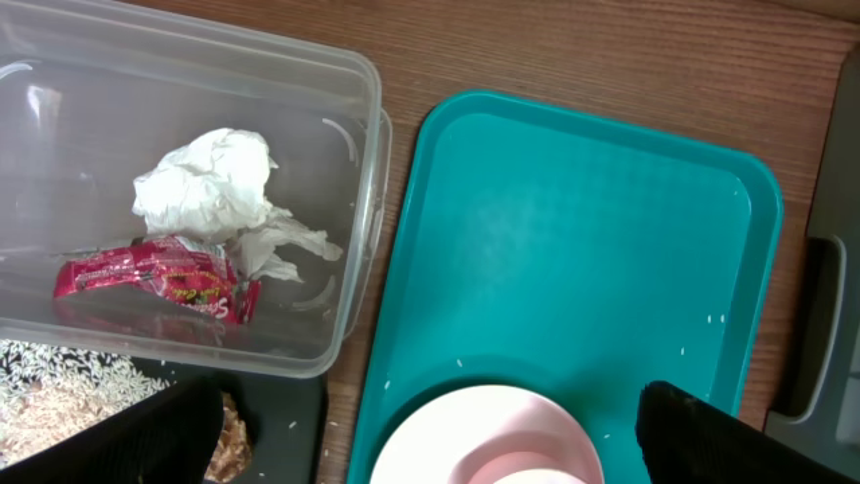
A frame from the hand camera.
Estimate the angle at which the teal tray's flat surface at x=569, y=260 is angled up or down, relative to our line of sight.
down by 4°
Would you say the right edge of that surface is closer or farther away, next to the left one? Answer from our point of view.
farther away
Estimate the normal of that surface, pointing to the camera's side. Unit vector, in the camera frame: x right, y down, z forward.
(0.07, 0.03, -1.00)
